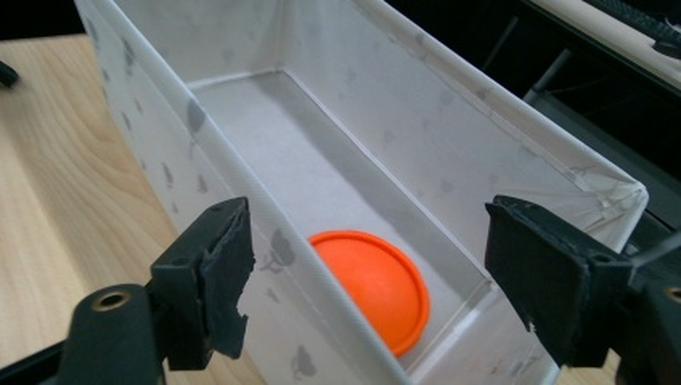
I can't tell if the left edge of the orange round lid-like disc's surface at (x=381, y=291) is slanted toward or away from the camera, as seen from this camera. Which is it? Toward.
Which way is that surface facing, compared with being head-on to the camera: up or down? Up.
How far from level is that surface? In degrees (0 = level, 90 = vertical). 2 deg.
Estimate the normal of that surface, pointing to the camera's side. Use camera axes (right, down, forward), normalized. (0.25, -0.59, -0.77)
